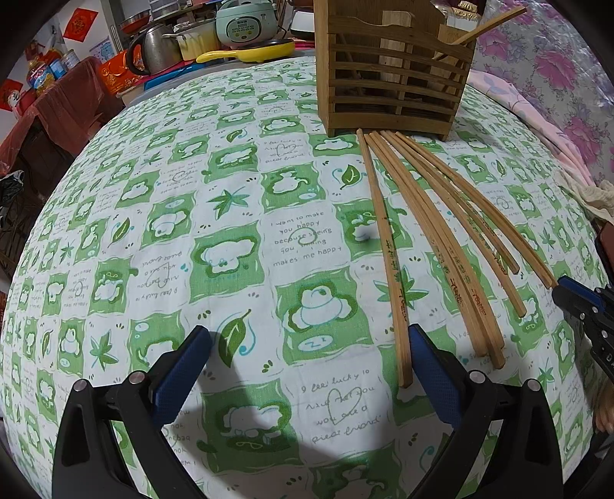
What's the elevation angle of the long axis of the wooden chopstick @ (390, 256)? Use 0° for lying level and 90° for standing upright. 0°
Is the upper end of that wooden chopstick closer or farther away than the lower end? farther away
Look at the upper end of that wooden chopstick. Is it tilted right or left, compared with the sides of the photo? left
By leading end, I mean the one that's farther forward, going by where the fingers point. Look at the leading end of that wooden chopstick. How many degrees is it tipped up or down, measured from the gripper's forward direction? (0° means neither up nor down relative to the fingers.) up by 45°
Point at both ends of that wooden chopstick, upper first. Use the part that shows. (357, 129) and (405, 387)
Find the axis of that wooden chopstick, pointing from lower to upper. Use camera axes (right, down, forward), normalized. [0.01, -0.84, 0.54]
